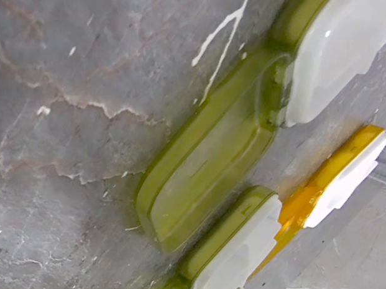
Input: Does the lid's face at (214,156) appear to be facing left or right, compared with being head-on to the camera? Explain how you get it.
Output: Normal (right, down, forward): x=0.83, y=0.45, z=-0.32
Result: Right.
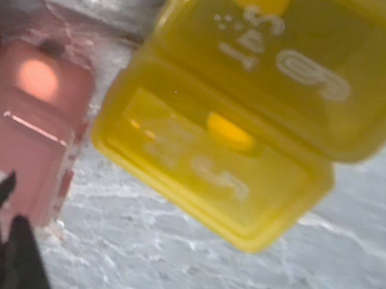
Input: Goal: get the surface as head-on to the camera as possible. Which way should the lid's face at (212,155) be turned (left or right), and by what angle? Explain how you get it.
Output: Normal (right, down, forward): x=-0.17, y=0.63, z=-0.76
Result: Turn it right by 11°.
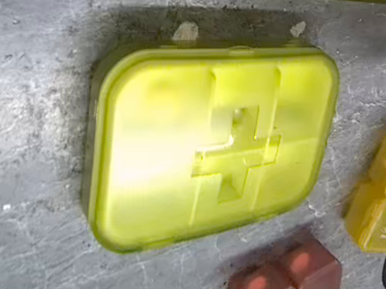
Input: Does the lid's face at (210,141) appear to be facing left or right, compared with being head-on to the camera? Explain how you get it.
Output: Normal (right, down, forward): x=0.45, y=0.45, z=-0.77
Result: Right.
